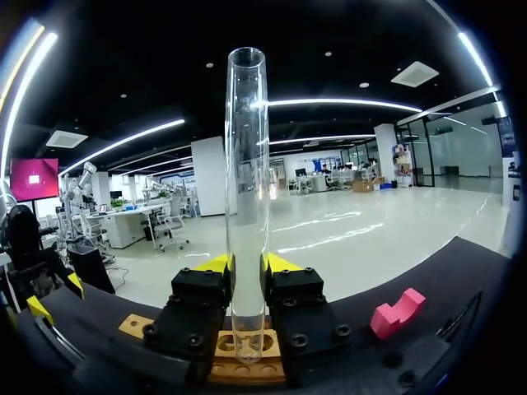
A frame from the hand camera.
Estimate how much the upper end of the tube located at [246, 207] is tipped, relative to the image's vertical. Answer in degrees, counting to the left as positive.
1

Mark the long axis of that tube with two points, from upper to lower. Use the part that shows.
[246, 48] and [250, 364]

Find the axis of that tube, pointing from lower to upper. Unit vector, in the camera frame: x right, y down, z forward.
[-0.01, -1.00, -0.04]

